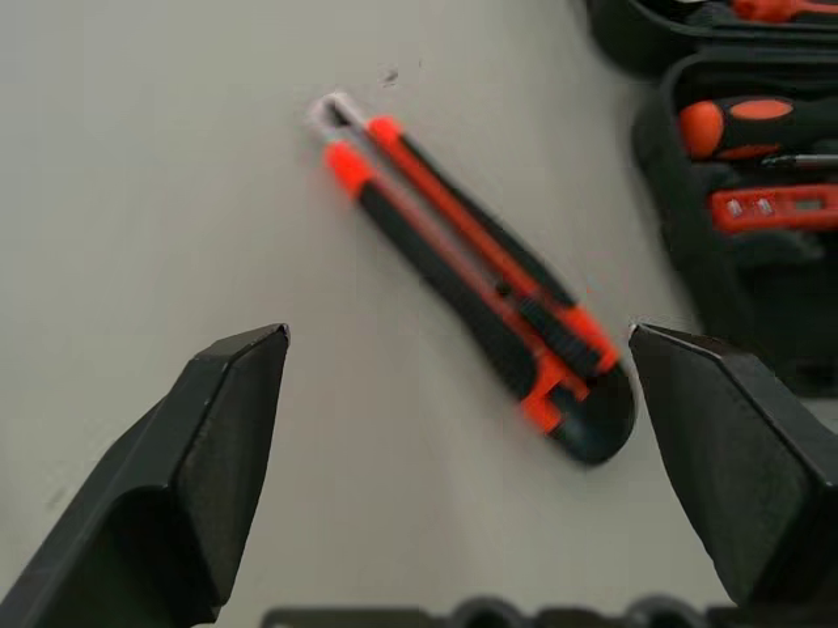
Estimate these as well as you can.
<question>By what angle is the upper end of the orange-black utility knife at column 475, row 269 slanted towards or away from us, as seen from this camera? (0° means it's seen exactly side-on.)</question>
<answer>Away from us by 11°</answer>
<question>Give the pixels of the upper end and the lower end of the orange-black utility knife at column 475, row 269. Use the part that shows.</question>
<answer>column 320, row 100 and column 631, row 441</answer>
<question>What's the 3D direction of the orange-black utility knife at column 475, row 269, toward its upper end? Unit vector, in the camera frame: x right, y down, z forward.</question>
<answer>[-0.65, -0.75, 0.17]</answer>
